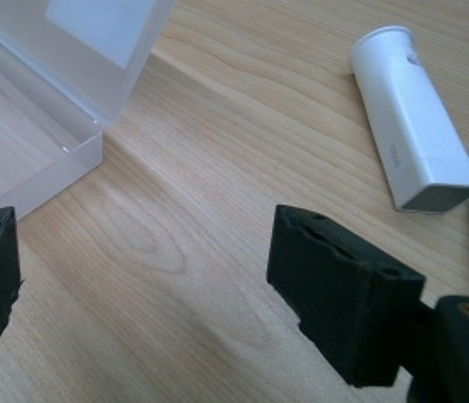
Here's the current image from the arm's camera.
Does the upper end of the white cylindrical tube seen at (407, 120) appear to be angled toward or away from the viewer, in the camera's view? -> Away
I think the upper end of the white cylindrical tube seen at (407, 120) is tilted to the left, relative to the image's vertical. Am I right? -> Yes
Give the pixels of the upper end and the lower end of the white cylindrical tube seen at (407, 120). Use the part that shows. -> (374, 29) and (441, 212)
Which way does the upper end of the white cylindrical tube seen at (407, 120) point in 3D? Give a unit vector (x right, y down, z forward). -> (-0.05, -0.87, 0.49)
